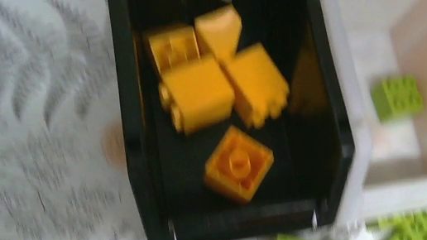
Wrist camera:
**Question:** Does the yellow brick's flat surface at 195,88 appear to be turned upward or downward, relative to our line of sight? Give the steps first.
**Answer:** Normal (right, down, forward): (0.08, -0.39, -0.92)
Result: Up

